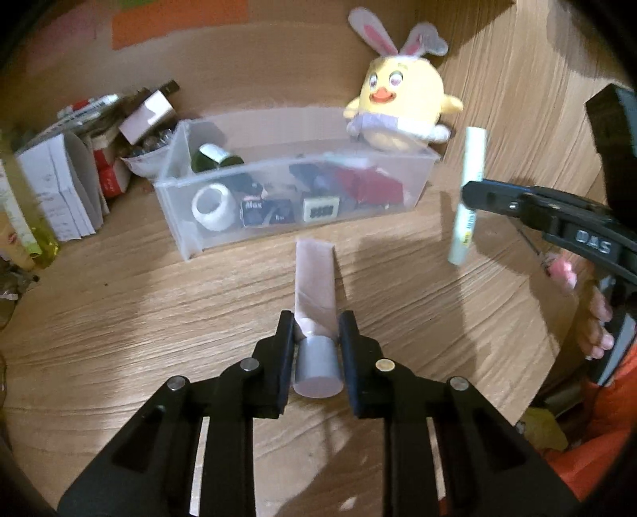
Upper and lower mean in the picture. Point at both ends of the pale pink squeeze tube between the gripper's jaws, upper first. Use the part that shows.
(311, 239) and (321, 398)

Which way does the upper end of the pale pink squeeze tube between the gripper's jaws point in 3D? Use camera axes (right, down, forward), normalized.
[-0.05, -0.50, 0.86]

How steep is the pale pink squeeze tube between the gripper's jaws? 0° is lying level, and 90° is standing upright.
18 deg

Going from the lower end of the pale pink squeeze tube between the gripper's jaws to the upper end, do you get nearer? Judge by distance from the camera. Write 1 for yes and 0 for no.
0

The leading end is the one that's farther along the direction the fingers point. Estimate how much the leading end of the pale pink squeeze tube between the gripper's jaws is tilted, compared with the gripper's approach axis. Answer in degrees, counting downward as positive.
-15

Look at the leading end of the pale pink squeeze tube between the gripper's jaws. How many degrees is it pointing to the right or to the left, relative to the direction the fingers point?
2 deg left

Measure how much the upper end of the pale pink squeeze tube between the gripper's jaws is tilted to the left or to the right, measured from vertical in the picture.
4 deg left

